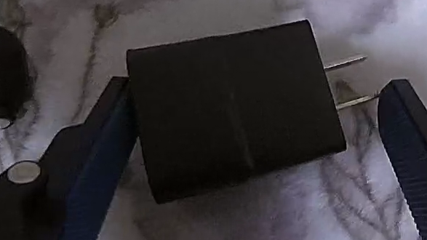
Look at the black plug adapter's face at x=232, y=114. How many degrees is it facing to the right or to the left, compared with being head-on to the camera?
to the right by 2°
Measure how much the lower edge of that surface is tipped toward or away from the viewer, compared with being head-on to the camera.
toward the viewer by 8°
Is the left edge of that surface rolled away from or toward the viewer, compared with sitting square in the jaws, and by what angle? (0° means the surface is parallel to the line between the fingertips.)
toward the viewer by 5°
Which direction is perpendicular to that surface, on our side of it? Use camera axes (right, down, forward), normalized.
(0.00, -0.12, -0.99)
